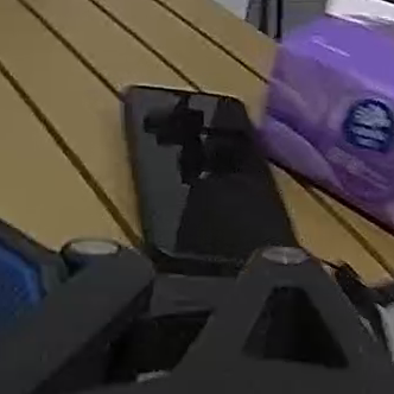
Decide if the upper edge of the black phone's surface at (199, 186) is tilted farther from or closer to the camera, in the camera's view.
farther from the camera
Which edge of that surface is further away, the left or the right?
the right edge
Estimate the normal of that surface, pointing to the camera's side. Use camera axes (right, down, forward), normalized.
(0.24, -0.84, -0.49)
